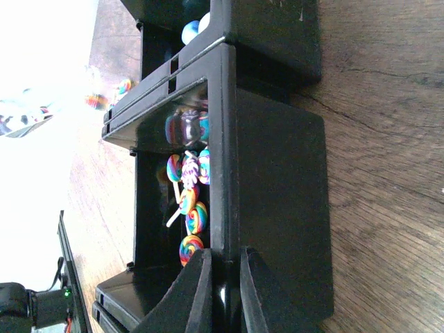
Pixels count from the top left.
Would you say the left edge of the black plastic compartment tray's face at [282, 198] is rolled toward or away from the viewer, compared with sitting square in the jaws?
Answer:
Toward the viewer.
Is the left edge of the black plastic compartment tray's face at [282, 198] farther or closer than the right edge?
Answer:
Closer.
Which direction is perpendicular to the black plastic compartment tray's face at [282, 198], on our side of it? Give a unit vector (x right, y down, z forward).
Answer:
[0.67, -0.08, -0.74]
